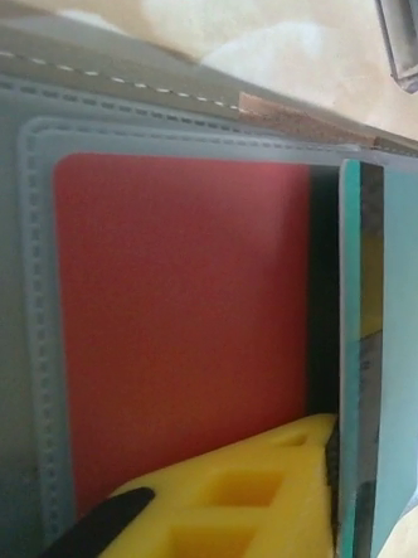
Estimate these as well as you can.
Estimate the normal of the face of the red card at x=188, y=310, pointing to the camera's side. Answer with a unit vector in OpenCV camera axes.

(0.54, 0.11, -0.84)

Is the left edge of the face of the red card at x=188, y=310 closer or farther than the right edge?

Closer.

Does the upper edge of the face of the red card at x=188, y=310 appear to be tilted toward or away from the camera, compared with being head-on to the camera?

Toward the camera.

